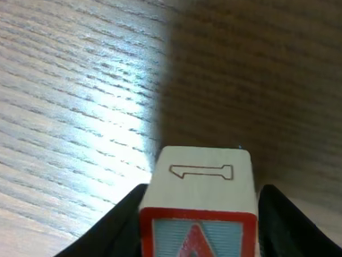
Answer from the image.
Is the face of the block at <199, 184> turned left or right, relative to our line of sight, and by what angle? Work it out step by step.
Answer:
Normal (right, down, forward): (-0.05, -0.88, -0.47)
Result: left by 1 degree
